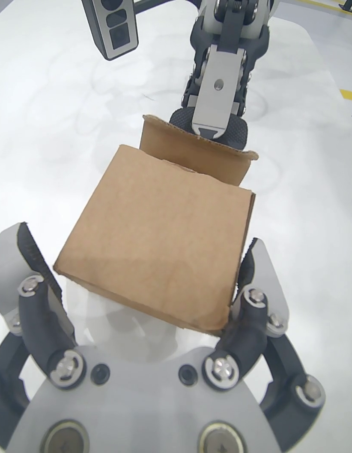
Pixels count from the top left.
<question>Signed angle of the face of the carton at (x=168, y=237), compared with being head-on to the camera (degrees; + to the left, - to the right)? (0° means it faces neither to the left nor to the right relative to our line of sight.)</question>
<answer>-17</answer>
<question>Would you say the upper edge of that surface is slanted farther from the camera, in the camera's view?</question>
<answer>yes</answer>
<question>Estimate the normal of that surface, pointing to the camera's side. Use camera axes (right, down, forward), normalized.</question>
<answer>[0.31, -0.38, -0.87]</answer>
